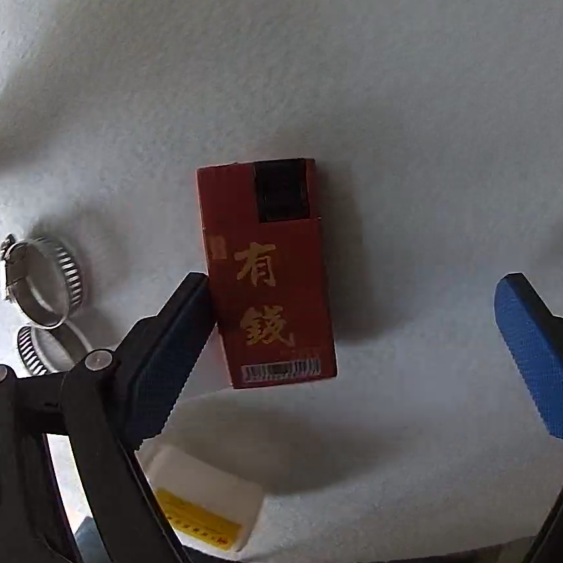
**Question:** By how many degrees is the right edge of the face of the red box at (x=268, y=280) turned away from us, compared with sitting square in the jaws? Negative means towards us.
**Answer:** 11

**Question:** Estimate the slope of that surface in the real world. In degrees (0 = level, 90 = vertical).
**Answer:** 9 degrees

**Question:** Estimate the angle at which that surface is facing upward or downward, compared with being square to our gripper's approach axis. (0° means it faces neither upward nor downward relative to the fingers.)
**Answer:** Upward by 14 degrees

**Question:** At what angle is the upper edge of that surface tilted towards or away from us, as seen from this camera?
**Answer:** Towards us by 17 degrees

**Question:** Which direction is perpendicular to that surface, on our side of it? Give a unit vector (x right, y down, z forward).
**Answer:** [0.01, 0.29, -0.96]

